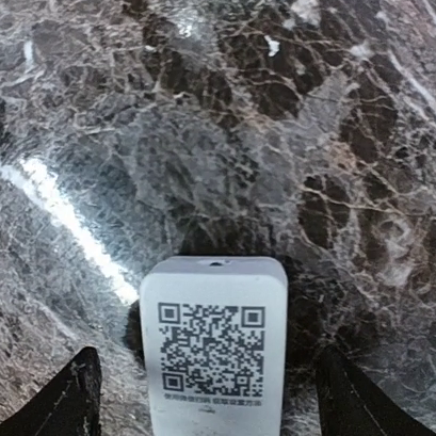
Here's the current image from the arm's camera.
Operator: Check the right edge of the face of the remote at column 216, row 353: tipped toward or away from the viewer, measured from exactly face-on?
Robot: Toward
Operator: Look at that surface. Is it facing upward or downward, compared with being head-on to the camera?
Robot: Down
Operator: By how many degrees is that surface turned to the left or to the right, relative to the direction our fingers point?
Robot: 9° left
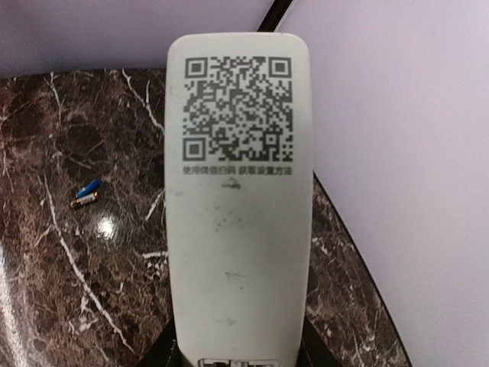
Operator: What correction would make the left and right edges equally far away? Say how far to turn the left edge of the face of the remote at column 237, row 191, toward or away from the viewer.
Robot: Turn it 3° toward the viewer
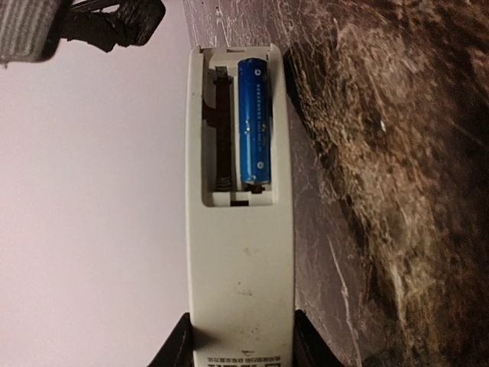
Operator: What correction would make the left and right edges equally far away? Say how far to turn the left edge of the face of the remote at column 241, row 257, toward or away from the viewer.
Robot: Turn it 2° away from the viewer
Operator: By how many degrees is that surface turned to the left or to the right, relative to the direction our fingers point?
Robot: 2° right
